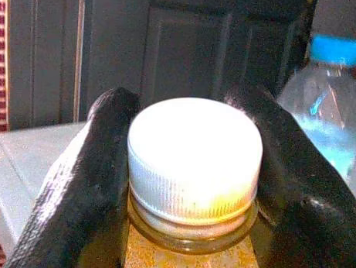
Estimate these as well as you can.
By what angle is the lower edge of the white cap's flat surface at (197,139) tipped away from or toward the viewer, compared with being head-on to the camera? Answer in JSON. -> {"direction": "toward", "degrees": 51}
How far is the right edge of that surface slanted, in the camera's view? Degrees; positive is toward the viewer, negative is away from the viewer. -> -4
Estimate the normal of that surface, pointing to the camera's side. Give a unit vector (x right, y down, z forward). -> (0.01, -0.78, -0.62)
